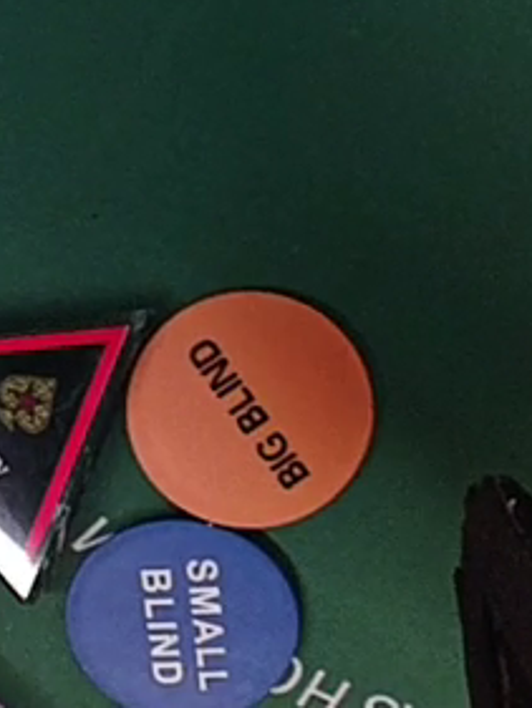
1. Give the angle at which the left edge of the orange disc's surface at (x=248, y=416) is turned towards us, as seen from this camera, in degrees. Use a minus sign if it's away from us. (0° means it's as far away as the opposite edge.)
-3
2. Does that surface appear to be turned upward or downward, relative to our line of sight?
downward
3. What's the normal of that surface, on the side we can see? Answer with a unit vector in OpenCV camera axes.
[-0.03, 0.09, -1.00]
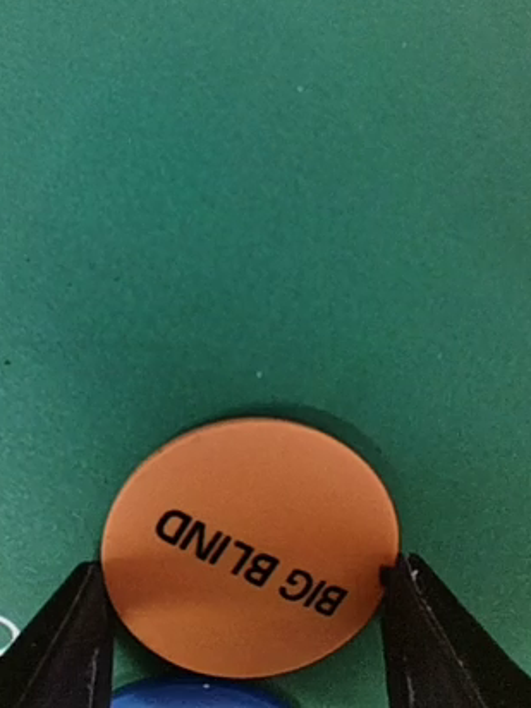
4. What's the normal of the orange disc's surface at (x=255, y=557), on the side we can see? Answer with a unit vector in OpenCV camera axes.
[0.06, 0.09, -0.99]
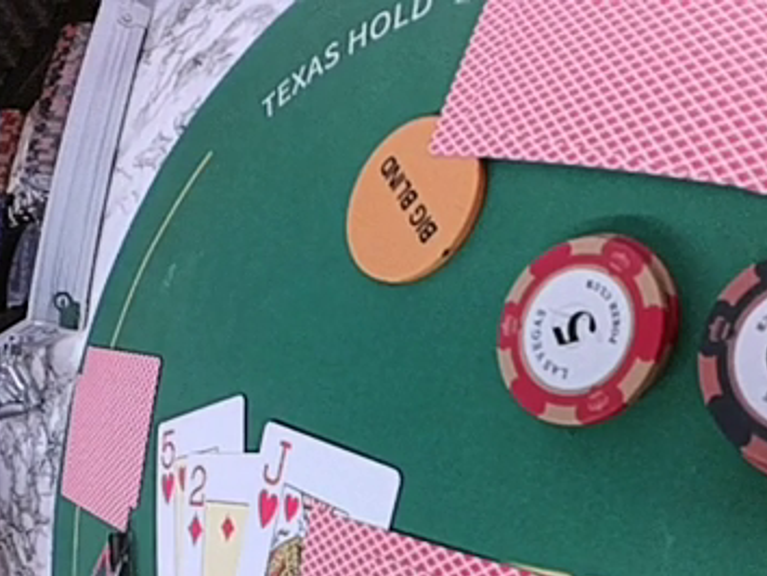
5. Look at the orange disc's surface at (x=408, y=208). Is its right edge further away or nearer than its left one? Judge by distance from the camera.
nearer
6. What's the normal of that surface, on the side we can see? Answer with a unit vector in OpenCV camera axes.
[-0.71, -0.25, -0.66]
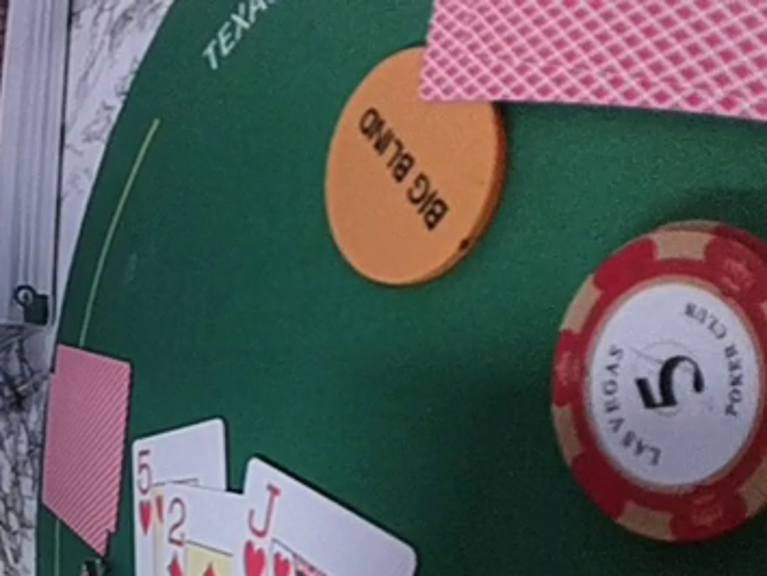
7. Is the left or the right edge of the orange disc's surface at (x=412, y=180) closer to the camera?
the right edge
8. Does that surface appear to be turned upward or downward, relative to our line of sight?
upward
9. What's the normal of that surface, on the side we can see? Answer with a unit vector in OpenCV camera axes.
[-0.74, -0.13, -0.66]
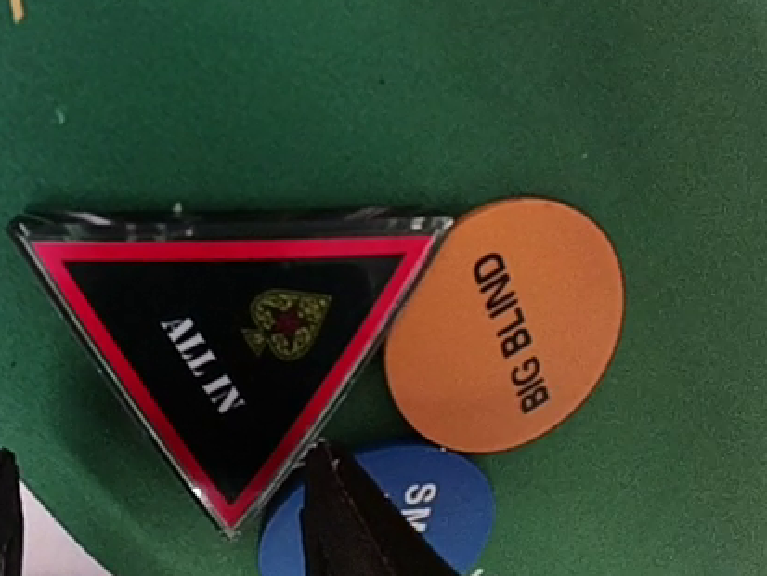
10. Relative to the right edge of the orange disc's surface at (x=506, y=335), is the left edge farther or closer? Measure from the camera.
closer
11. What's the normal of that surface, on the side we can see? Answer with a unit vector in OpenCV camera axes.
[0.29, 0.31, -0.90]
